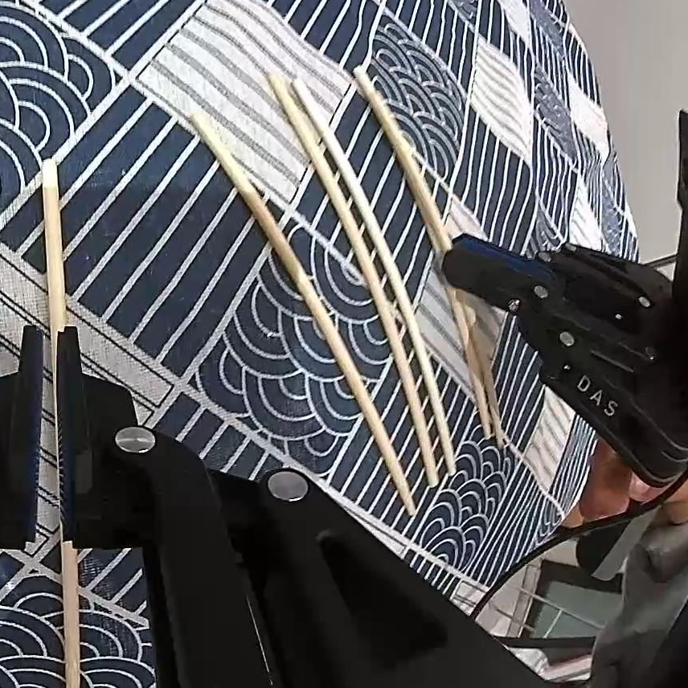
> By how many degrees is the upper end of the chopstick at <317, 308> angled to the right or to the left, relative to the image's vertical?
28° to the left.
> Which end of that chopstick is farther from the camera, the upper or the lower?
The lower end.
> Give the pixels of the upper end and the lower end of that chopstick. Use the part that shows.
<193, 112> and <412, 515>
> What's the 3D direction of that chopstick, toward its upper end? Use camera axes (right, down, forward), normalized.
(-0.45, -0.80, -0.40)
